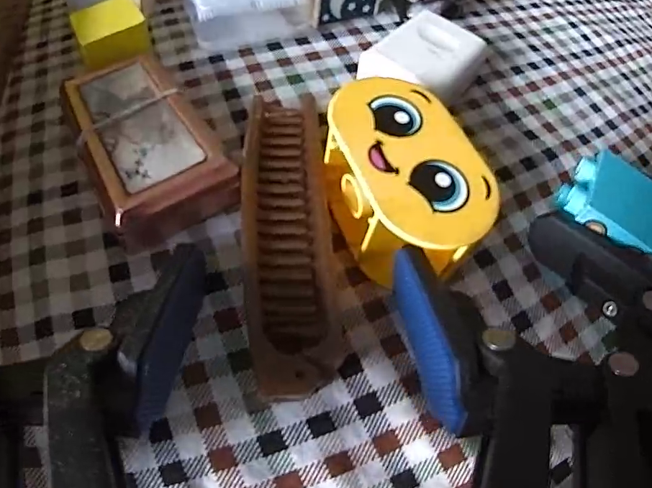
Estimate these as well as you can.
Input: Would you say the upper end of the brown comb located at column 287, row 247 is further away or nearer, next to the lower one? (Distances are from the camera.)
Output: Further away.
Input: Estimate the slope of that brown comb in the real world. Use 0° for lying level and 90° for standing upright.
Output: 0 degrees.
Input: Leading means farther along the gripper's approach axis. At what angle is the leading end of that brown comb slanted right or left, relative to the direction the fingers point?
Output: 6 degrees left.
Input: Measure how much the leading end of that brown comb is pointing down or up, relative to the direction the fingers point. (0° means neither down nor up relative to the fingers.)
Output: 35 degrees up.
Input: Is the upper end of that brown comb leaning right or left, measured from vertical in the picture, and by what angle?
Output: 5 degrees left.
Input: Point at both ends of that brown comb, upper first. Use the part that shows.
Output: column 274, row 95 and column 302, row 398
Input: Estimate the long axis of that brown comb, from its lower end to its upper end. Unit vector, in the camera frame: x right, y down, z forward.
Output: x=-0.13, y=-0.89, z=0.44
